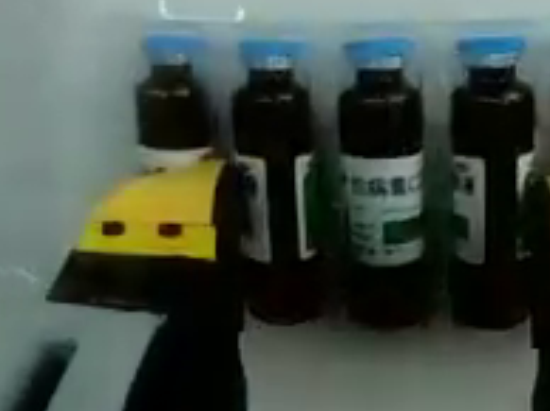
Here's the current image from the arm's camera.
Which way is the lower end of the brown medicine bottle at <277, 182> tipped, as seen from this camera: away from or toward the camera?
Away from the camera
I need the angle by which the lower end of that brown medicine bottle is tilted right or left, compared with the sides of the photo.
Right by 3°
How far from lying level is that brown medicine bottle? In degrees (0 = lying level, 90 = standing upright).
6°
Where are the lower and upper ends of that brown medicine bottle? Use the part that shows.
<288, 322> and <272, 40>
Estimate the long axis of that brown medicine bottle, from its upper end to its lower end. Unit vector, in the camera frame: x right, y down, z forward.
[0.04, 0.97, 0.23]
